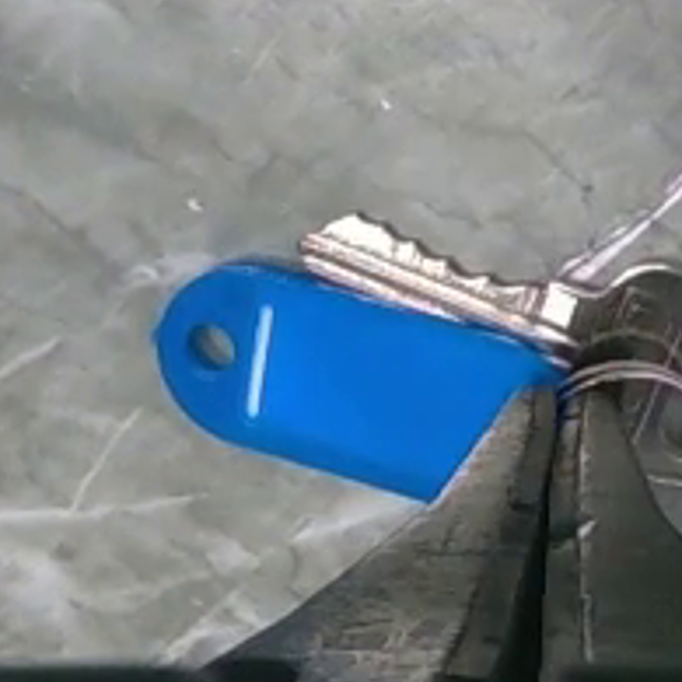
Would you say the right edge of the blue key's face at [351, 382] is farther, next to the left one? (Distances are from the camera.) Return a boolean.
False
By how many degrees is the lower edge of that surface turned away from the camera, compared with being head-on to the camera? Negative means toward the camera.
23
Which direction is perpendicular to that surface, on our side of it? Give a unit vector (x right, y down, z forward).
(-0.31, 0.34, -0.89)
